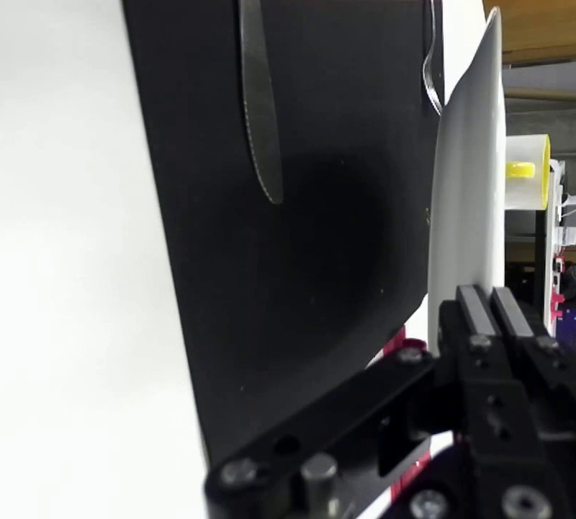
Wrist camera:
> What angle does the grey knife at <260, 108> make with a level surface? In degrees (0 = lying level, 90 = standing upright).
2 degrees
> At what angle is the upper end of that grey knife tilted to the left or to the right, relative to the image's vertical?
left by 7 degrees
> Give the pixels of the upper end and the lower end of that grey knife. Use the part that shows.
<247, 0> and <272, 204>
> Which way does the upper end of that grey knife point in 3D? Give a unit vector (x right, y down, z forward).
x=-0.11, y=-0.96, z=-0.27
